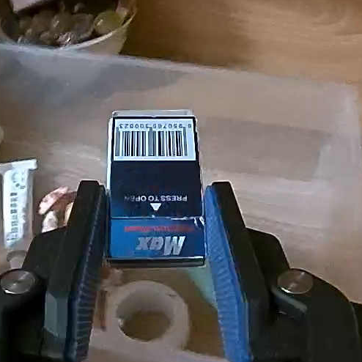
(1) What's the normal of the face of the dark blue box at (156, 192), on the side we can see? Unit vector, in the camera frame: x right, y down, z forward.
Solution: [0.11, -0.45, -0.89]
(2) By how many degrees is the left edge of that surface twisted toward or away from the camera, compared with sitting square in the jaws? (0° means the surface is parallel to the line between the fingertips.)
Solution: toward the camera by 3°
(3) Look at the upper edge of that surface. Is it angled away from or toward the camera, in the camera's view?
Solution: away from the camera
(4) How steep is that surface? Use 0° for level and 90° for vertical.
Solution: 14°
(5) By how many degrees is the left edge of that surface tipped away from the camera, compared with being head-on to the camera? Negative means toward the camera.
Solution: -4
